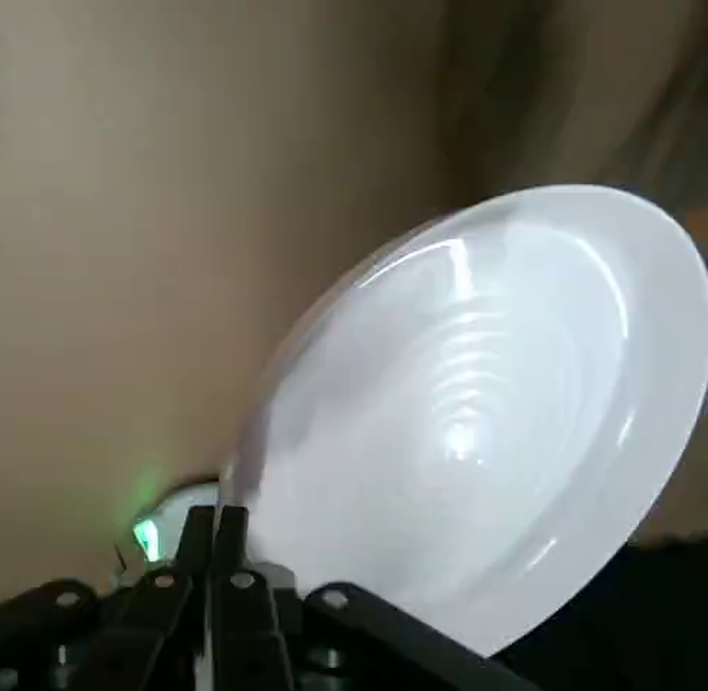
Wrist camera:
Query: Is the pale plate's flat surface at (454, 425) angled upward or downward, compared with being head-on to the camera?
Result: down
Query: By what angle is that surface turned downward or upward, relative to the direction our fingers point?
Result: down by 14 deg
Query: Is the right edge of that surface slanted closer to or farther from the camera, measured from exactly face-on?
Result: farther
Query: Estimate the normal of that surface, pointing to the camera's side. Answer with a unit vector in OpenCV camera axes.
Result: x=0.43, y=0.34, z=-0.84
